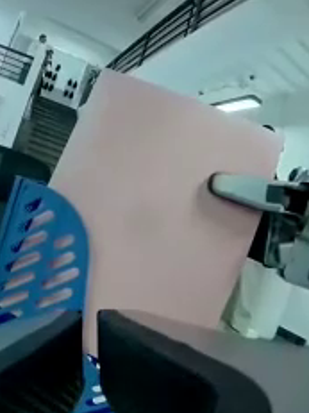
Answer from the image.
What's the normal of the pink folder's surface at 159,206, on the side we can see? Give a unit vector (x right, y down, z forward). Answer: x=0.19, y=-0.04, z=-0.98
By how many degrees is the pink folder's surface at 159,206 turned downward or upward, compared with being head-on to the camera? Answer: up by 3 degrees
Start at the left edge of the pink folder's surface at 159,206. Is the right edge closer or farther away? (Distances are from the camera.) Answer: farther away
